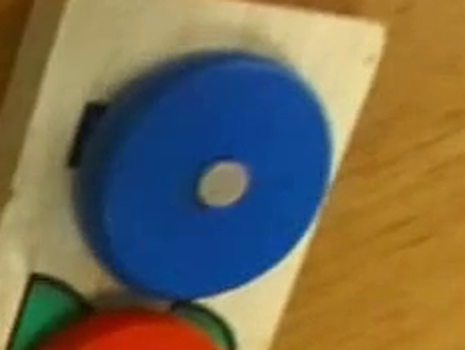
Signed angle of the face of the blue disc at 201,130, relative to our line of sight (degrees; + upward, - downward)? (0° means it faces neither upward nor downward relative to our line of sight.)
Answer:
-12
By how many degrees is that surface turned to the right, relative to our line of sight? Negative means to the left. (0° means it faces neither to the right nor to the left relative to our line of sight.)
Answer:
28
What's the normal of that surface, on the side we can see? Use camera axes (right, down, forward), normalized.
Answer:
(0.48, 0.21, -0.85)
